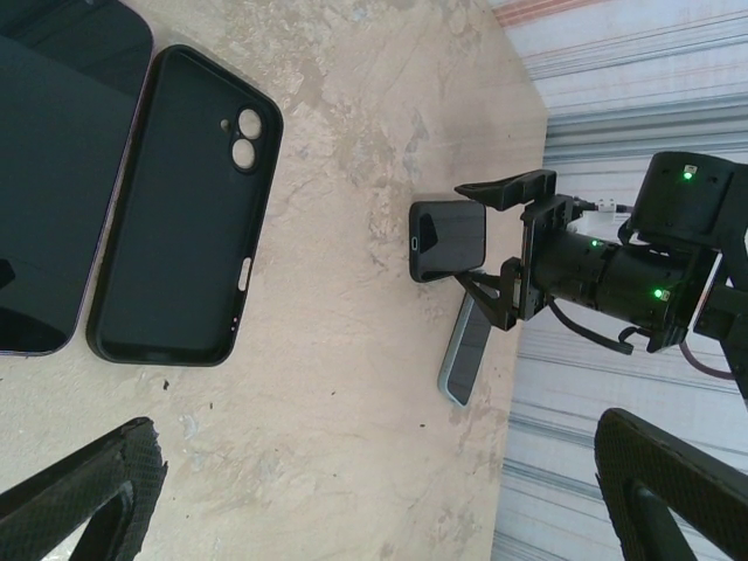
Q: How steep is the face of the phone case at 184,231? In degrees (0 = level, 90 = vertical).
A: 2°
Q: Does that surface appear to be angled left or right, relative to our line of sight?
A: right
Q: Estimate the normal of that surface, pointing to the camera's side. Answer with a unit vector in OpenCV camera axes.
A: [0.83, 0.09, -0.55]
